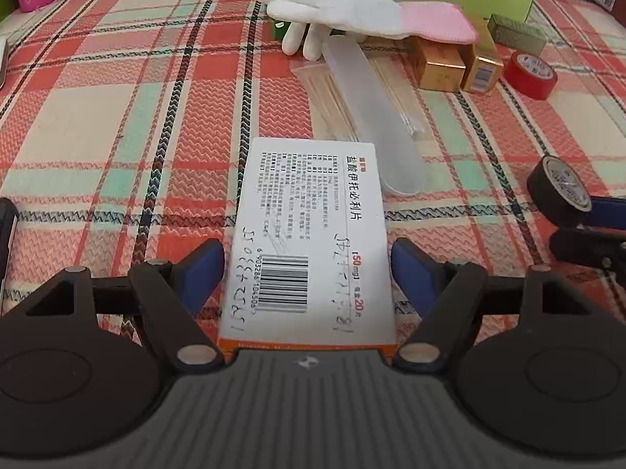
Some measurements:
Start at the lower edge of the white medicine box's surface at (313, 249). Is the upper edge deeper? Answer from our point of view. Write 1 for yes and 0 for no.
1

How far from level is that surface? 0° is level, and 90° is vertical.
3°

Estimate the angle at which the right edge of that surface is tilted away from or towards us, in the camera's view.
2° away from us

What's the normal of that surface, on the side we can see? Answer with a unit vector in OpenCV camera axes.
x=0.03, y=-0.47, z=-0.88

